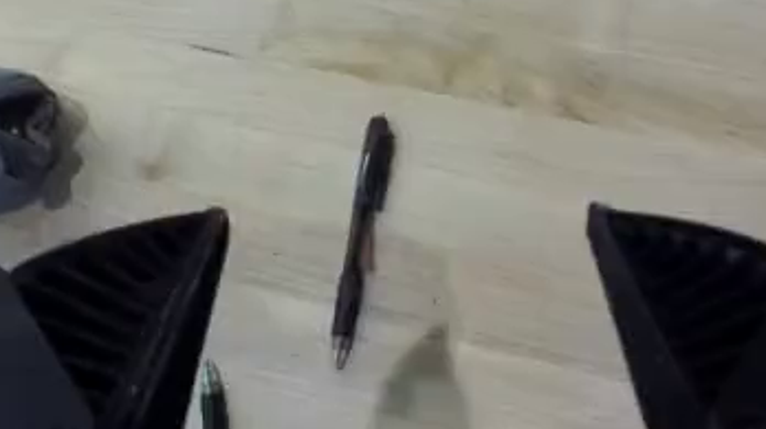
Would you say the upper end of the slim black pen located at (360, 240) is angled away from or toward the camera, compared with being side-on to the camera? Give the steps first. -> Ends: upper (384, 117); lower (336, 368)
Axis, lower to upper (right, down, forward): (0.17, -0.96, 0.23)
Result: Away
